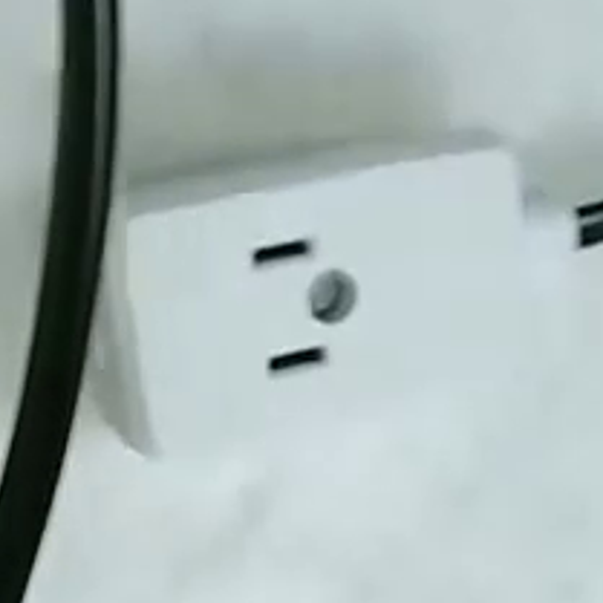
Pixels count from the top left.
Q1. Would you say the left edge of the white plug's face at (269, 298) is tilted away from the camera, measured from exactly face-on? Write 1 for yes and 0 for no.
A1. 0

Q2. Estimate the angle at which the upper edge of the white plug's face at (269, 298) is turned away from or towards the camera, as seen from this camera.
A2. 8° towards.

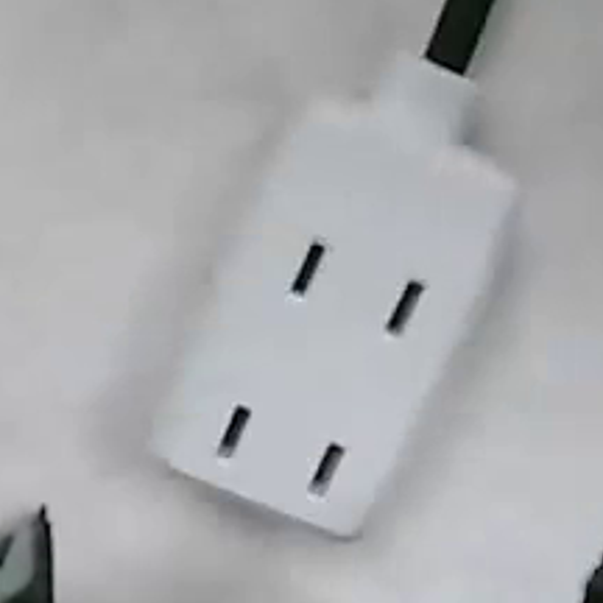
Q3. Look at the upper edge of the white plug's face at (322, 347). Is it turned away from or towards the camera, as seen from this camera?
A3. Towards.

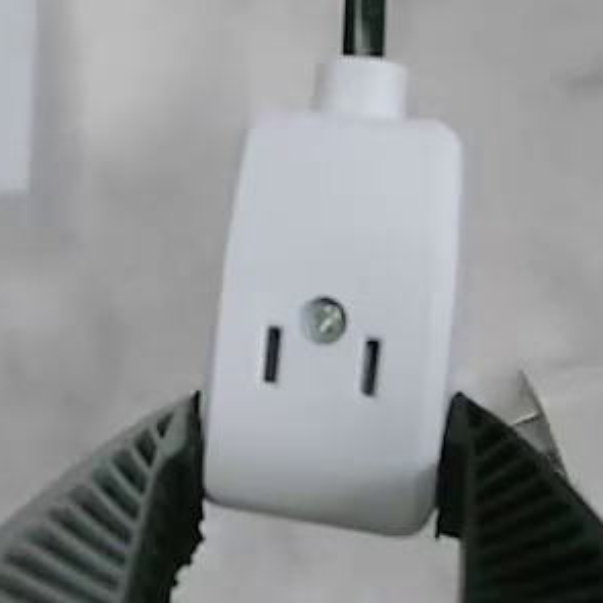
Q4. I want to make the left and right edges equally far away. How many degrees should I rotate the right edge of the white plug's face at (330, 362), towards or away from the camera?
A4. Turn it 7° away from the camera.

